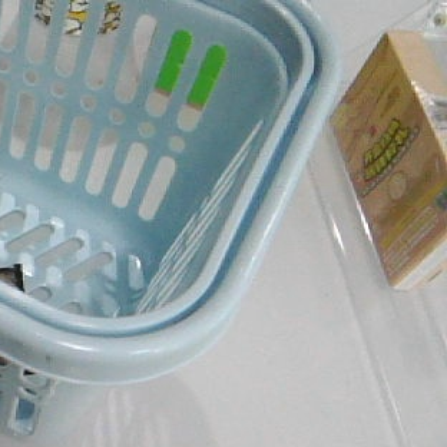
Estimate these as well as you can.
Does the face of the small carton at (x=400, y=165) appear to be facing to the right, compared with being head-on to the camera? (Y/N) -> N
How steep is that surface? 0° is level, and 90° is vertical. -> 89 degrees
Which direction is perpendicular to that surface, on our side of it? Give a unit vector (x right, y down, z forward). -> [-0.92, -0.05, -0.40]
